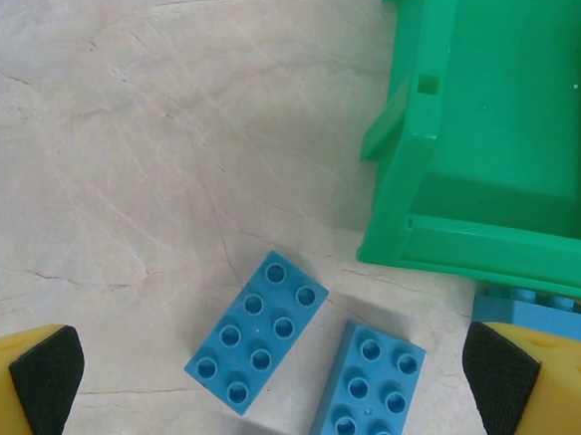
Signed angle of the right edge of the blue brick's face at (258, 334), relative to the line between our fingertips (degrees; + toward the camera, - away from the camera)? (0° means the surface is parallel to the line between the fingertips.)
0
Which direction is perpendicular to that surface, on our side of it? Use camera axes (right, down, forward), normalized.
(0.05, -0.15, -0.99)
